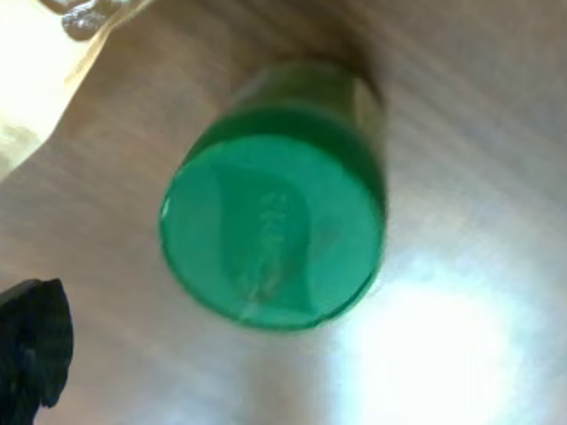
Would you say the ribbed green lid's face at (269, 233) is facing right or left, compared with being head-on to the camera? left
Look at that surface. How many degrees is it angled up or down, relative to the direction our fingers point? up by 6 deg
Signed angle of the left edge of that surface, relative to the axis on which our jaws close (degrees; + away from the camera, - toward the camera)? 3
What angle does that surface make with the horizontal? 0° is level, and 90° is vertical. 1 deg
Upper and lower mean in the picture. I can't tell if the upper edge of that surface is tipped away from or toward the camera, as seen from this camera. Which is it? toward
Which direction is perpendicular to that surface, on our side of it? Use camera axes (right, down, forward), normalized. (-0.15, 0.48, -0.86)
